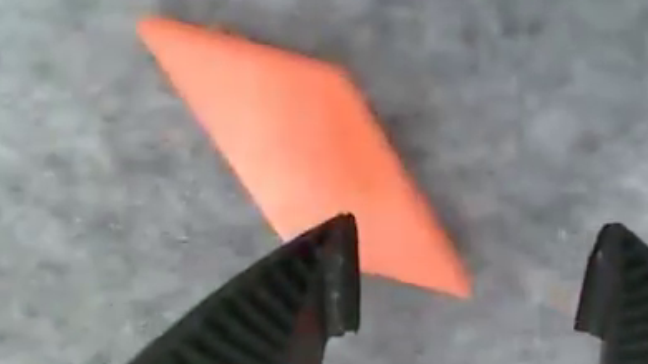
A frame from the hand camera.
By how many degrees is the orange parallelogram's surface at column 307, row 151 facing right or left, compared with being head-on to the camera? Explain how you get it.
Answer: Normal (right, down, forward): (-0.12, 0.42, -0.90)
Result: Left by 9°
